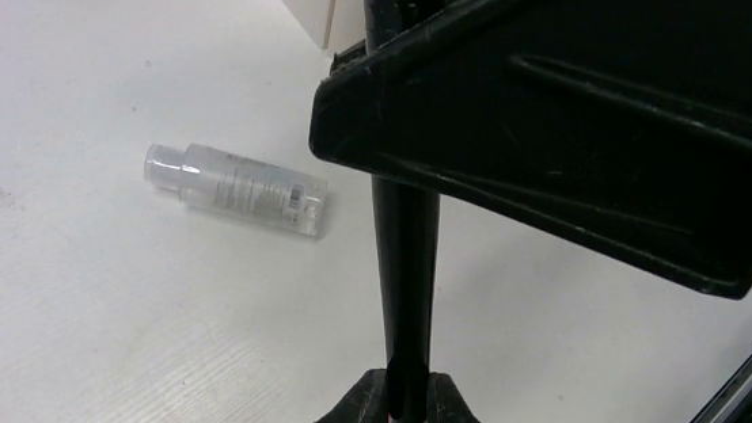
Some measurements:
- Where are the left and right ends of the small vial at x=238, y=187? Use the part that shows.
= x=144, y=164 and x=322, y=208
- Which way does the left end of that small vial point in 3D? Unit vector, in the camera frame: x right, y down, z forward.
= (-0.97, -0.23, -0.04)
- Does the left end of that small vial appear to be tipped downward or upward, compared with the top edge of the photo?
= upward
